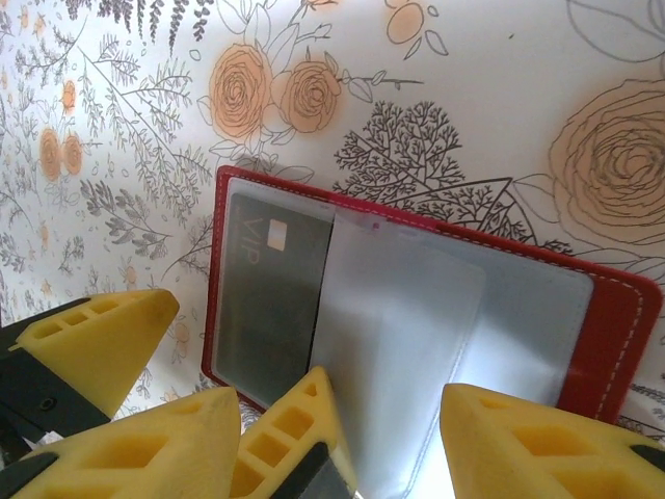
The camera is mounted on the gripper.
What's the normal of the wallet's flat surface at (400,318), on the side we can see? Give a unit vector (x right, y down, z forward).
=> x=-0.58, y=0.12, z=-0.81
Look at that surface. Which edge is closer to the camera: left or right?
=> right
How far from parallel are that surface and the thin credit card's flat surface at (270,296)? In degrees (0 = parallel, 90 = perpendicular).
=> 2°
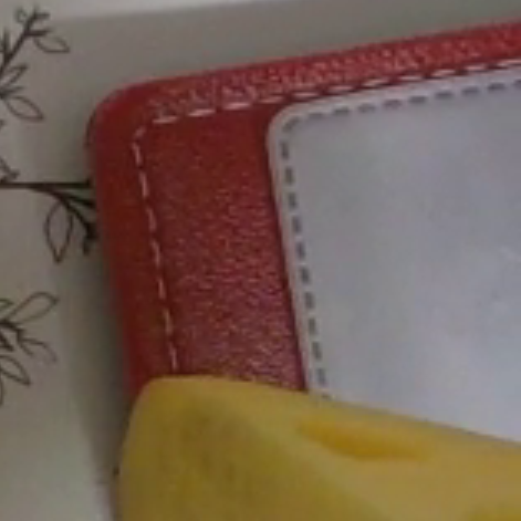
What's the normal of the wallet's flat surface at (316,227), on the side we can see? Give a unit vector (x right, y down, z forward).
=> x=0.48, y=0.13, z=-0.87
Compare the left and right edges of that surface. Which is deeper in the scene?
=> right
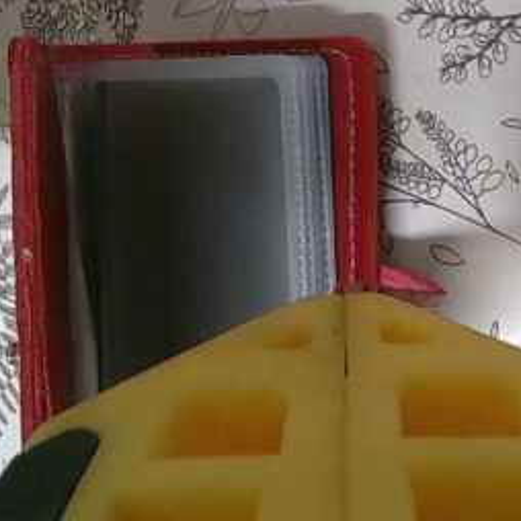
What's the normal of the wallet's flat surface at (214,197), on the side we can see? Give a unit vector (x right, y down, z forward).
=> x=-0.49, y=0.28, z=-0.82
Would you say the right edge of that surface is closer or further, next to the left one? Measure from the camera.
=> closer
